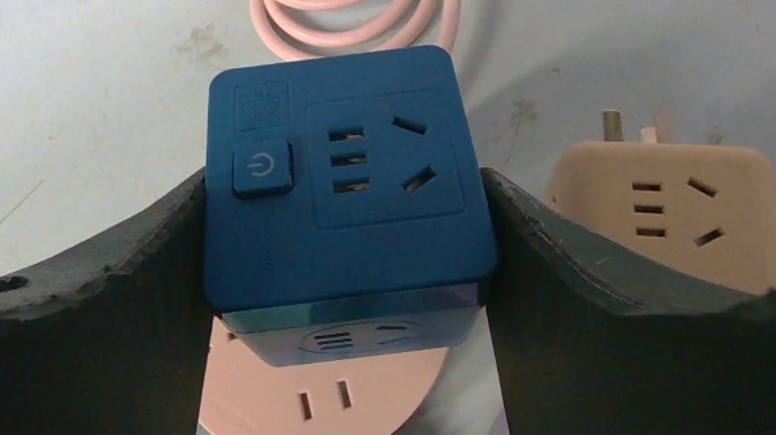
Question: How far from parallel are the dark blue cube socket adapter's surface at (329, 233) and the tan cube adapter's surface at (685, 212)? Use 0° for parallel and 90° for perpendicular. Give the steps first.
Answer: Normal (right, down, forward): x=-0.03, y=-0.32, z=-0.95
Other normal: x=-0.08, y=-0.25, z=-0.96
Result: 5°

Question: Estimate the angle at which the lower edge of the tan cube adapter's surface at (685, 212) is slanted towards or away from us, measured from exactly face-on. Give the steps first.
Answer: Normal (right, down, forward): x=-0.08, y=-0.25, z=-0.96
Result: towards us by 17°

